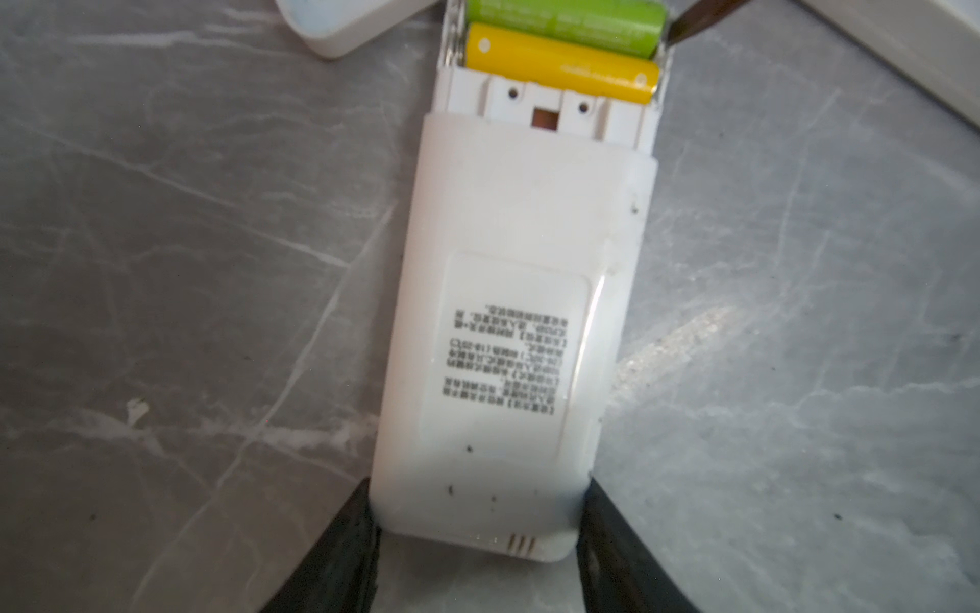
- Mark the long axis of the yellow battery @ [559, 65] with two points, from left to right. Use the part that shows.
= [466, 45] and [656, 85]
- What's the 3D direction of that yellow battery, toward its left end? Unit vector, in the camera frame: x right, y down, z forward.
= x=-0.98, y=-0.20, z=-0.02
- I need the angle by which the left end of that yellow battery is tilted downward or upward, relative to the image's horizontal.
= upward by 12°
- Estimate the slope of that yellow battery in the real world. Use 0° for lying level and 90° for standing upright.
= 2°
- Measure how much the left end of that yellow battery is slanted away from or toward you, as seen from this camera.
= toward me by 4°
